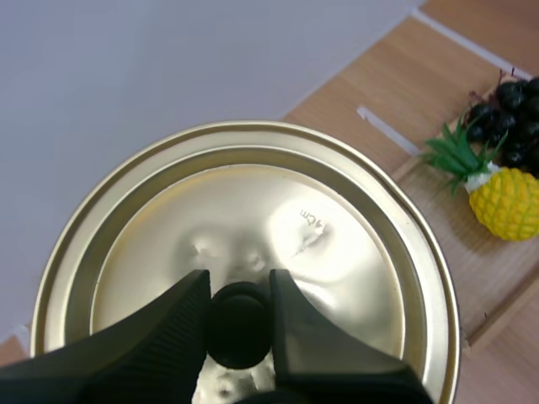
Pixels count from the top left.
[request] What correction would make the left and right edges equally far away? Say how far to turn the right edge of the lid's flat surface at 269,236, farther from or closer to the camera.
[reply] Turn it 5° farther from the camera.
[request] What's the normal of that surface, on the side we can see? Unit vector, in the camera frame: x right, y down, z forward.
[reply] (-0.08, -0.15, -0.99)
